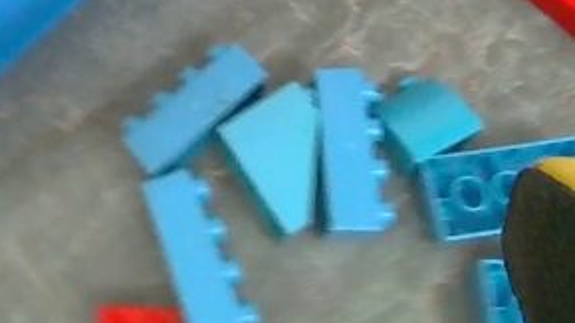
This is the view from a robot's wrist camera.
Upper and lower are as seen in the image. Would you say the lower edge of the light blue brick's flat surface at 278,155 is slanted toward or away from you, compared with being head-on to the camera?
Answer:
Toward
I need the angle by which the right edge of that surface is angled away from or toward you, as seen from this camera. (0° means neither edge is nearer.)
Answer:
Away by 5°
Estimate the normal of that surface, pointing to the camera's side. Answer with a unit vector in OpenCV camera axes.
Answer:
(0.09, -0.20, -0.97)
